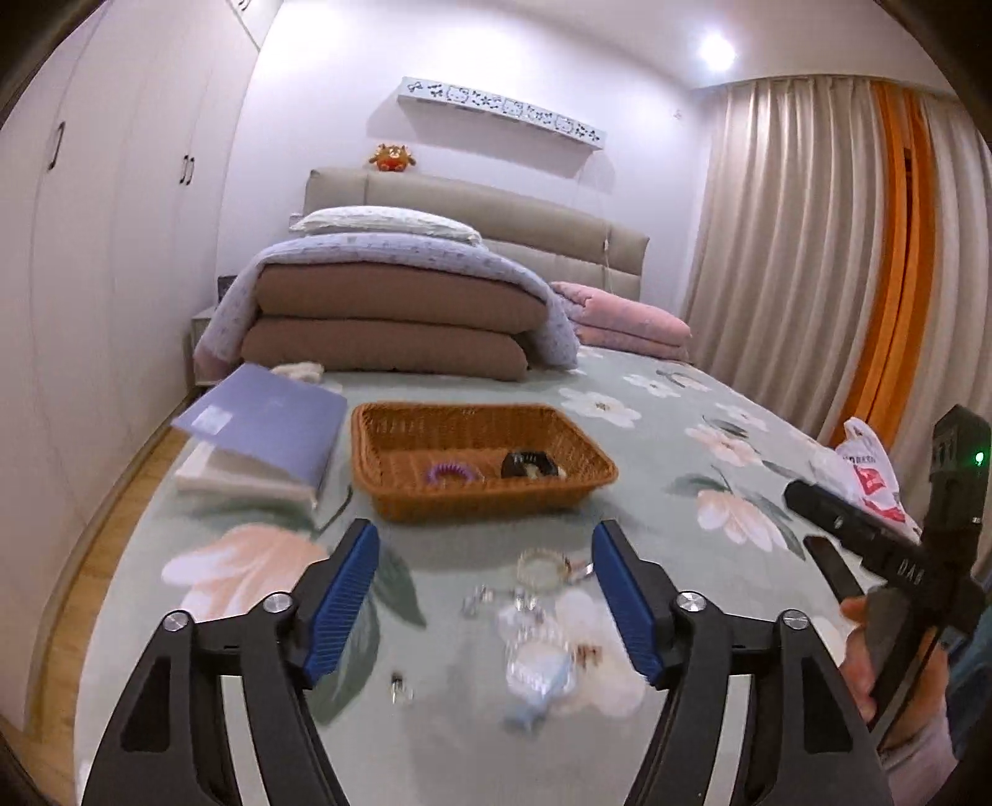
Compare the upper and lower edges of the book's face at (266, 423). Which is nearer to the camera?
the lower edge
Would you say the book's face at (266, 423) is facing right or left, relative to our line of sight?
right
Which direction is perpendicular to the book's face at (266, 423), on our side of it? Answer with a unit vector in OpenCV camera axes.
[0.45, -0.87, -0.22]
